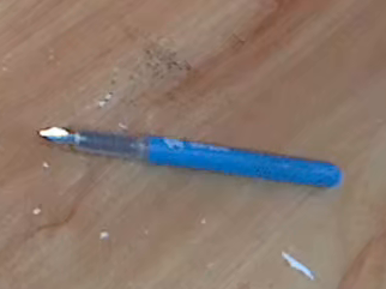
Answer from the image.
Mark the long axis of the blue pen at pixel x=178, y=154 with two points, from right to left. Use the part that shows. x=342, y=176 and x=39, y=134
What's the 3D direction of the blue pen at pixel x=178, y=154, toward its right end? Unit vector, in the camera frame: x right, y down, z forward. [0.96, 0.08, 0.28]
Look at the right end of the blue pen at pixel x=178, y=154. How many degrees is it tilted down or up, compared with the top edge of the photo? 8 degrees down
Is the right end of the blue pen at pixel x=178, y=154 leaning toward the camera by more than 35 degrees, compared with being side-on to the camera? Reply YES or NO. NO
